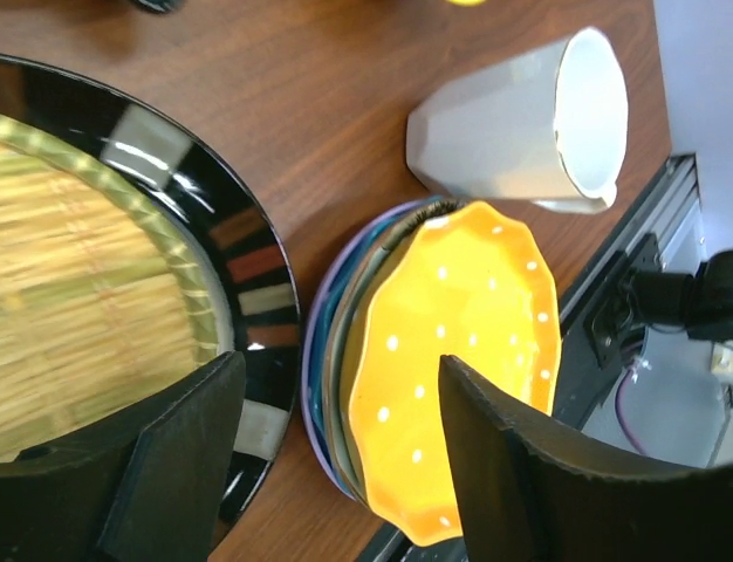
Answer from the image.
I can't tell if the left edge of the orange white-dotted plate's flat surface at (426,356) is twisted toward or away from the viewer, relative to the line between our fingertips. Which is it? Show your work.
Normal (right, down, forward): [0.65, 0.04, -0.76]
Line between the fingertips: [1.00, 0.01, 0.02]
Result: Toward the viewer
